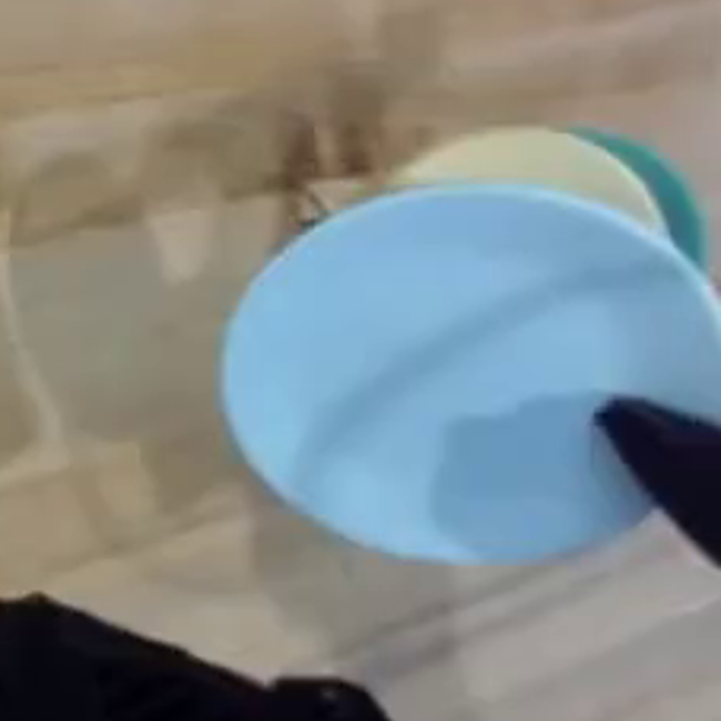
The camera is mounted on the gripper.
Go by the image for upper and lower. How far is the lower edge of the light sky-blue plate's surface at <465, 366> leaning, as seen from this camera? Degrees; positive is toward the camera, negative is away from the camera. -28
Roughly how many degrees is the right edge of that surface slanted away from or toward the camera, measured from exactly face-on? toward the camera by 8°
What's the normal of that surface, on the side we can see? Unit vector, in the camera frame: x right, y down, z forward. x=-0.18, y=0.47, z=-0.87
